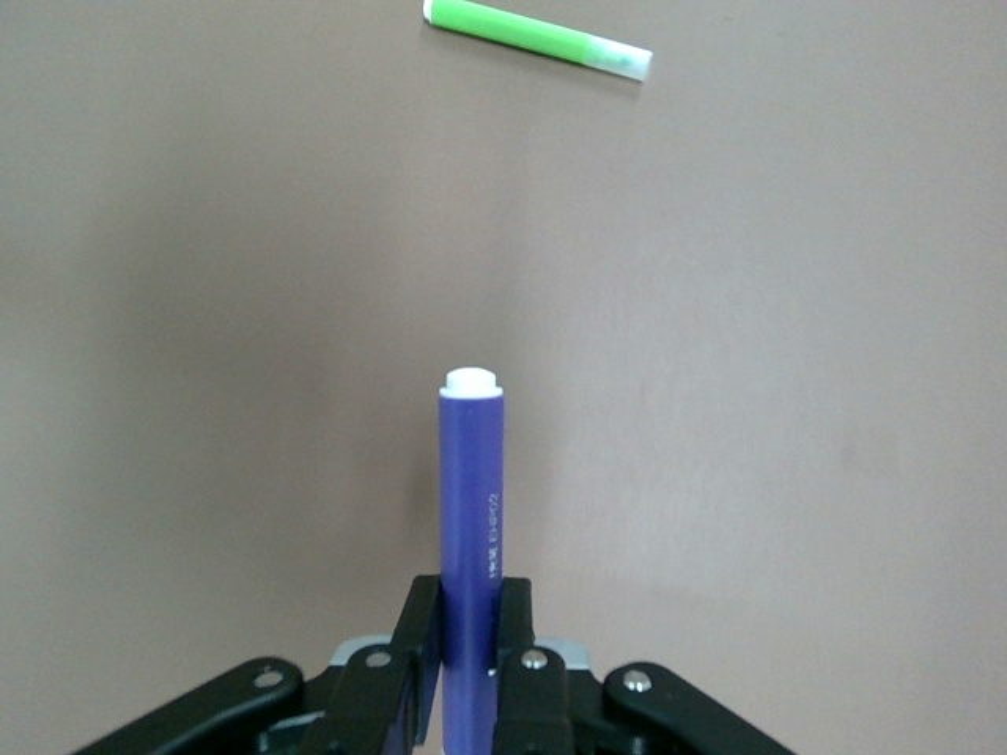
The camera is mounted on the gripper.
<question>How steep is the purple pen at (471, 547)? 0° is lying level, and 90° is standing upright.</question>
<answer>7°.</answer>
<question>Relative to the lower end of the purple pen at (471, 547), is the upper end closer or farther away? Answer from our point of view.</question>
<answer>Closer.</answer>
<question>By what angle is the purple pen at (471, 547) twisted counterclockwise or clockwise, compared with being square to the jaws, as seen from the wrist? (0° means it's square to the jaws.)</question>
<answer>CW by 2°.</answer>
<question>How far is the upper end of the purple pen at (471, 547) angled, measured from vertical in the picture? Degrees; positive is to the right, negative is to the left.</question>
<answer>1</answer>
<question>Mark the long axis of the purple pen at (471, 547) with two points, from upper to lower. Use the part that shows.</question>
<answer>(473, 368) and (468, 754)</answer>
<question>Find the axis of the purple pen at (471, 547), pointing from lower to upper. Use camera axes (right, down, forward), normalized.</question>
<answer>x=0.02, y=-1.00, z=-0.08</answer>
